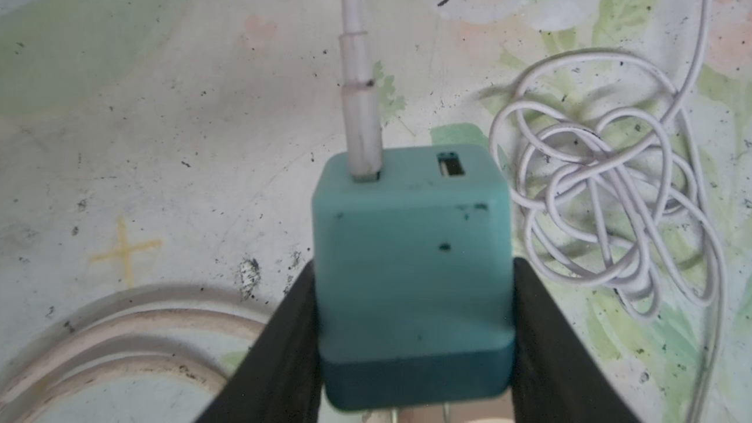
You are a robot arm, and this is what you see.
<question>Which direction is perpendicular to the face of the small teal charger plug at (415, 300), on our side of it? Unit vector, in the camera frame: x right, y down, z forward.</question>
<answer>x=-0.07, y=0.44, z=-0.89</answer>
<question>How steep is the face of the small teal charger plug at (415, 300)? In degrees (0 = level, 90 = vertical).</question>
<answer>11°.</answer>
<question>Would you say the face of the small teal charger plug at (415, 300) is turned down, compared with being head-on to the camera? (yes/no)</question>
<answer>Yes.</answer>
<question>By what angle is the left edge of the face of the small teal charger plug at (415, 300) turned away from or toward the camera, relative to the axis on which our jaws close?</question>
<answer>Toward by 1°.</answer>
